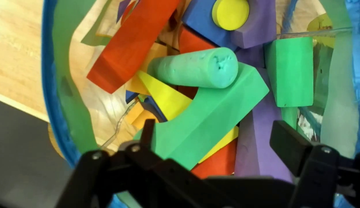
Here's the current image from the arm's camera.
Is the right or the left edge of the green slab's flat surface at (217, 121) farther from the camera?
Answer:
Right
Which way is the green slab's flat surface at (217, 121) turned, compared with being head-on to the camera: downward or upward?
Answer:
Down
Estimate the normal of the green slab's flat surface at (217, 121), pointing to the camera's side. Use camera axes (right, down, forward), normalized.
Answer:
x=0.33, y=0.34, z=-0.88
